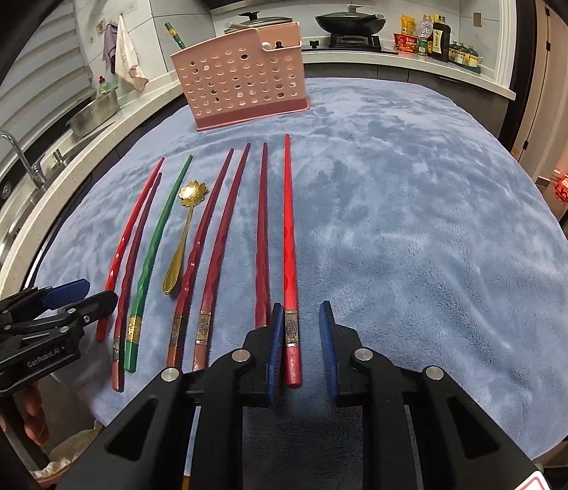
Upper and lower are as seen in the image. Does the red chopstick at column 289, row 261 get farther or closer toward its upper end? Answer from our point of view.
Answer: Farther.
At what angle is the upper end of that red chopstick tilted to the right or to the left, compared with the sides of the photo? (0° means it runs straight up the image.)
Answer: Left by 2 degrees.
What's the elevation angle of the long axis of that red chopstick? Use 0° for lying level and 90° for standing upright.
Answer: 0 degrees.
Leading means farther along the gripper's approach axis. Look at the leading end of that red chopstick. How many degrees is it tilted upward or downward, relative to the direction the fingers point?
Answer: Up by 39 degrees.
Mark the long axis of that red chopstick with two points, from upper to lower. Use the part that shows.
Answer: column 287, row 134 and column 294, row 387
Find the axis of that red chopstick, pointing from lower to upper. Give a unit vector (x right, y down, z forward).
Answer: [-0.01, -0.79, 0.62]
